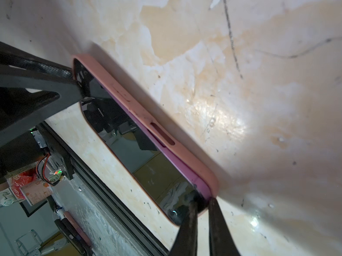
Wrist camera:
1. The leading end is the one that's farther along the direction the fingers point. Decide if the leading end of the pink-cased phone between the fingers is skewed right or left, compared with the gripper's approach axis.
Left
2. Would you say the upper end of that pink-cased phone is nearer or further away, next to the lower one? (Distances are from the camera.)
Further away
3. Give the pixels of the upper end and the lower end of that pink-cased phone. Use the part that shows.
(78, 52) and (217, 194)
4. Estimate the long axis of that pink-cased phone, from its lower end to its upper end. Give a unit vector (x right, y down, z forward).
[-0.69, -0.65, 0.33]
